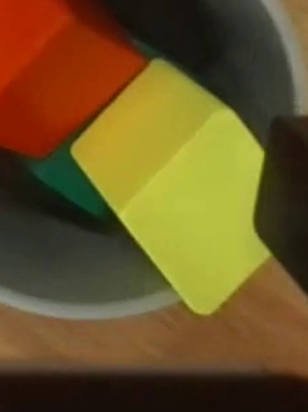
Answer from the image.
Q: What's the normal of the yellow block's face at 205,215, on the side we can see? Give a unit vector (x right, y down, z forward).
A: (0.08, 0.27, -0.96)
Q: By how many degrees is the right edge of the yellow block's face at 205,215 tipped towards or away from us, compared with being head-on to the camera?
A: away from us by 7 degrees
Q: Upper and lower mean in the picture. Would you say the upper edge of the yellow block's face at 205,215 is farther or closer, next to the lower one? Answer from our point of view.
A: closer
